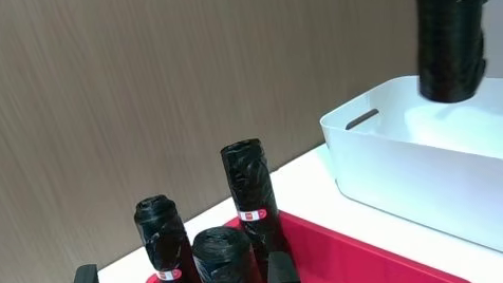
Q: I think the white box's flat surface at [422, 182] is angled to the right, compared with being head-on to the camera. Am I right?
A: no
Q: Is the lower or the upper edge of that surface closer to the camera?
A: upper
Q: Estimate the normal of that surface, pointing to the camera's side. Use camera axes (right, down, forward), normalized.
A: [-0.75, 0.46, -0.47]
